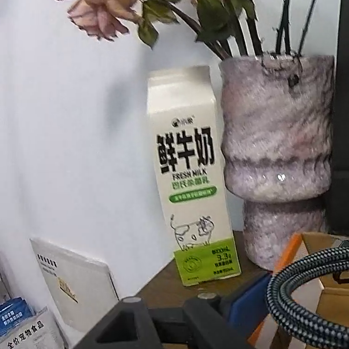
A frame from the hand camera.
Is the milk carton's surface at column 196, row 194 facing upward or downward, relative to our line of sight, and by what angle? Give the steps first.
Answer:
Normal (right, down, forward): x=-0.01, y=0.26, z=-0.97
Result: 18 degrees downward
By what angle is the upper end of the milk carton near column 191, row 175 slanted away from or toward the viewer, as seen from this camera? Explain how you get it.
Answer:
Ends: upper column 179, row 67; lower column 213, row 280
Axis, lower to upper (right, down, forward): x=-0.18, y=-0.96, z=-0.23
Result: 15 degrees toward the viewer
